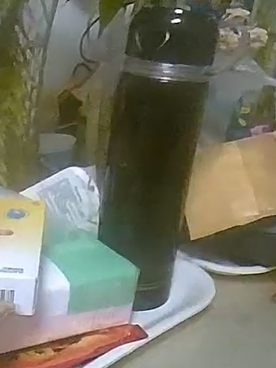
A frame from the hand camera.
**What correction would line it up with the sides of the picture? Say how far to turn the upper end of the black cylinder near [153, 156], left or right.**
turn it 7 deg left

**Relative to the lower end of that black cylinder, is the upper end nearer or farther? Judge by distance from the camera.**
nearer

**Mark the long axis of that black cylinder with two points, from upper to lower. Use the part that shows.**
[176, 7] and [137, 309]

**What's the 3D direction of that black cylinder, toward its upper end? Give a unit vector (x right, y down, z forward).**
x=0.08, y=-0.95, z=-0.31

